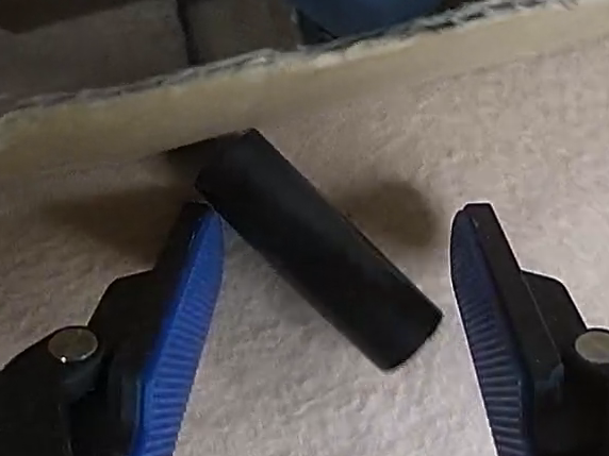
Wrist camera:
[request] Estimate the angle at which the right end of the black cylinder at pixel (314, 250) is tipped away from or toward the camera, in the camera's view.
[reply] 5 degrees away
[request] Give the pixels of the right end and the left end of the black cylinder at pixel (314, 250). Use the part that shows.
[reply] (417, 349) and (215, 147)
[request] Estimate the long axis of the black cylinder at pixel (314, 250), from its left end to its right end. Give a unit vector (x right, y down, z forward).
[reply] (0.70, 0.72, 0.05)
